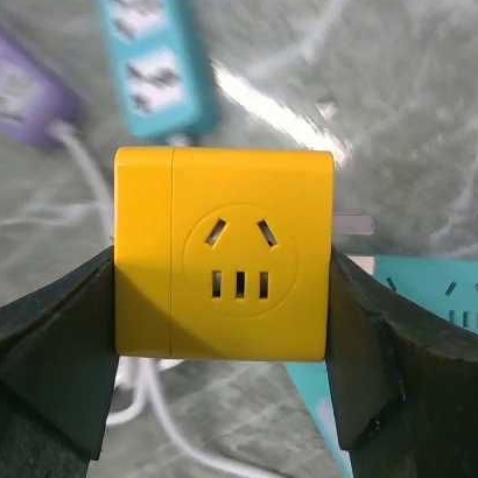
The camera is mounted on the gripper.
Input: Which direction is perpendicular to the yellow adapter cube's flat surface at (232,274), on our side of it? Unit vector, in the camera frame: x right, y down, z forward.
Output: (0.00, 0.10, -0.99)
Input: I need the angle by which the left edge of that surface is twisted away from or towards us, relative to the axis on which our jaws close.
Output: 1 degree towards us.
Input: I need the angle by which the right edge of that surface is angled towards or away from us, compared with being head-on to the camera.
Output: 1 degree towards us.
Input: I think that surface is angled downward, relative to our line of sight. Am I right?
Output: Yep.
